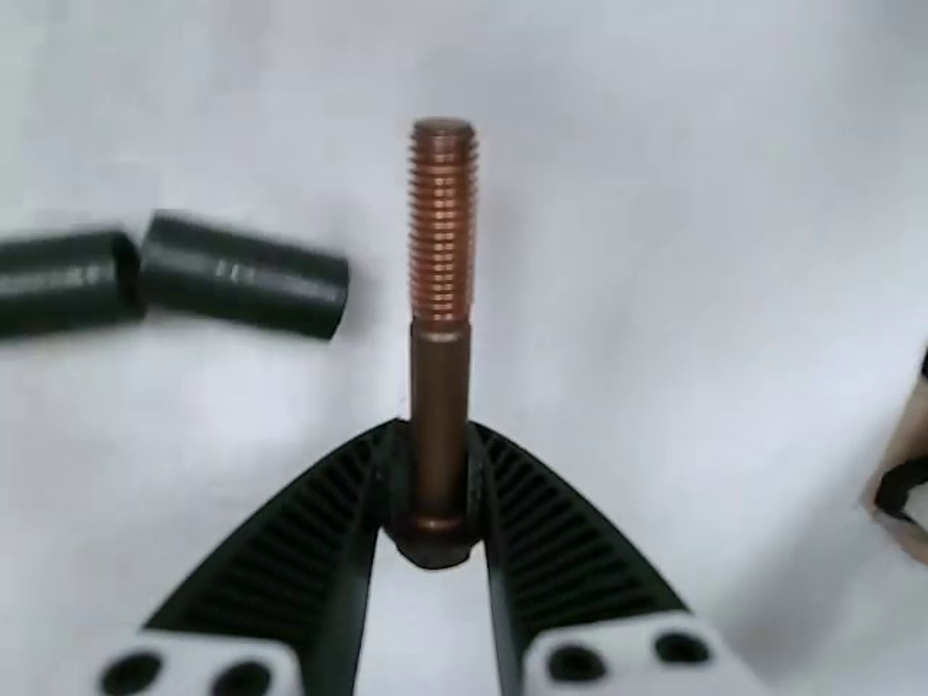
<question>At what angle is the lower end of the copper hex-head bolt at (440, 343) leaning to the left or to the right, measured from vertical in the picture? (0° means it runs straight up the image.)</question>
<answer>1 degree left</answer>
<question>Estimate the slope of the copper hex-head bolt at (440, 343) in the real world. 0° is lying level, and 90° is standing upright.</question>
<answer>4 degrees</answer>
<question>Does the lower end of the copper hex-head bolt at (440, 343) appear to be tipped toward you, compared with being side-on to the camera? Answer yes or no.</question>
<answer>no</answer>
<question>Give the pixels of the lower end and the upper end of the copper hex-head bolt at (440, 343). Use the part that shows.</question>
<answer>(437, 567) and (443, 119)</answer>
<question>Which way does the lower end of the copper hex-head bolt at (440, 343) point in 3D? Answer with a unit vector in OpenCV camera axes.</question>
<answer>[-0.03, 0.92, 0.39]</answer>
